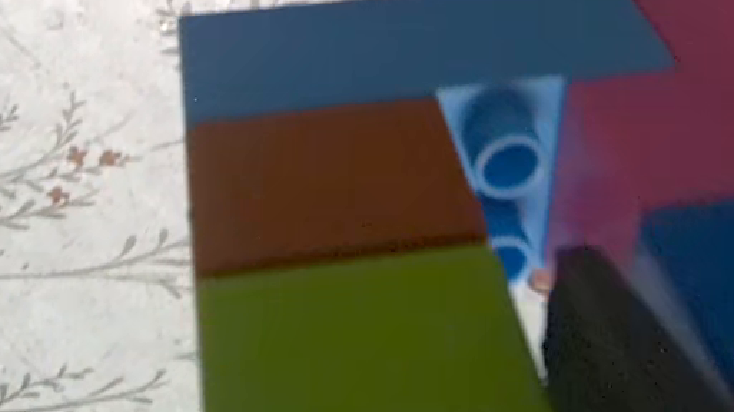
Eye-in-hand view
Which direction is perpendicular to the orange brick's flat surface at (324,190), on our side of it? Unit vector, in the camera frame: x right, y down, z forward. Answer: (0.04, -0.64, -0.76)
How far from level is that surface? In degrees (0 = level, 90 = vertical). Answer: 87 degrees.
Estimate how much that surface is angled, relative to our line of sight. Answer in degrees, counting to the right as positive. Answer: 1
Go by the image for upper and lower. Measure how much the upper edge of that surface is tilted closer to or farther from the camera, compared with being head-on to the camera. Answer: Farther from the camera by 41 degrees.
